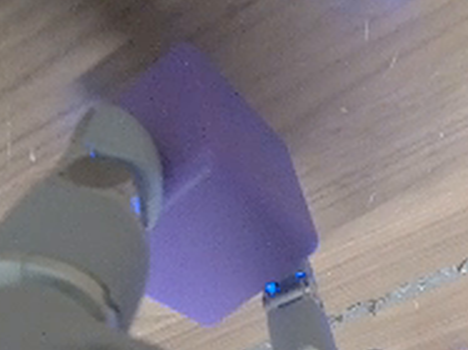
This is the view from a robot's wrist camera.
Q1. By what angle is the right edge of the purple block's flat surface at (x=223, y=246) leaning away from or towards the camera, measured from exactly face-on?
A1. away by 7°

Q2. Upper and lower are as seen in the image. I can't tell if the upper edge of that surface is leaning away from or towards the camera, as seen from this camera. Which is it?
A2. towards

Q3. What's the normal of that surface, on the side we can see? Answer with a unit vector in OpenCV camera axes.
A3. [0.10, 0.55, -0.83]

